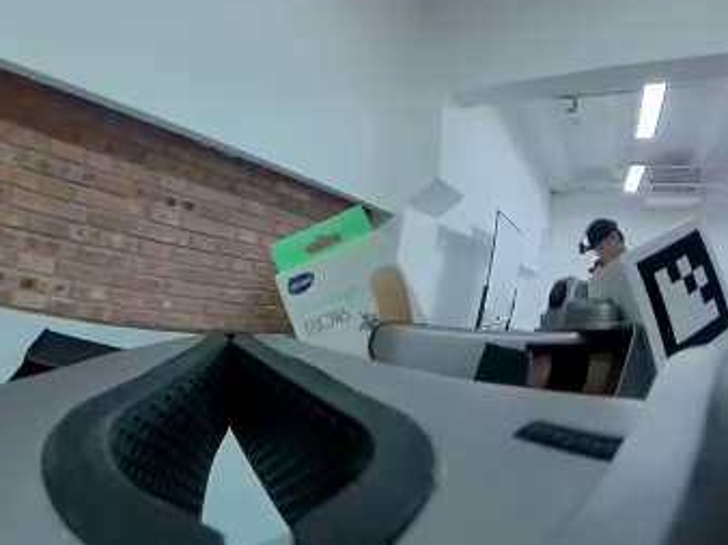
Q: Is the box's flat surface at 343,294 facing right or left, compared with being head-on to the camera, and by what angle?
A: right by 1 deg
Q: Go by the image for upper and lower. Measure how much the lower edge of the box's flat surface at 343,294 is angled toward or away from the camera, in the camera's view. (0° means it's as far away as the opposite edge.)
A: toward by 6 deg
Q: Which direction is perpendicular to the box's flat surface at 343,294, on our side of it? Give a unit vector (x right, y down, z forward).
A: [0.07, -0.17, -0.98]
